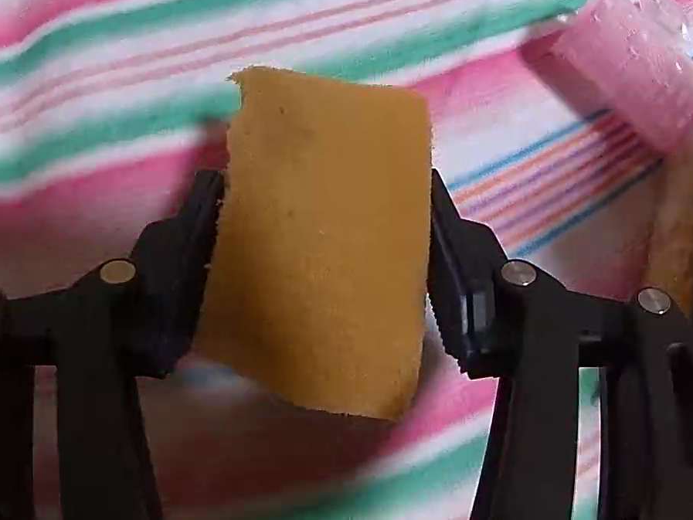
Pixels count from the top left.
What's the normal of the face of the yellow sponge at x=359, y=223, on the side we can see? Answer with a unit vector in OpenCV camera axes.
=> (0.19, -0.39, -0.90)
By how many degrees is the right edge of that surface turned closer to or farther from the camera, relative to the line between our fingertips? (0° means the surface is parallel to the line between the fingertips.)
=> 7° farther.
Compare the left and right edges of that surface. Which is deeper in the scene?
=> Right.
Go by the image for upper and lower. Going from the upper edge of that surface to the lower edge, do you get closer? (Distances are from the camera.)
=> Yes.
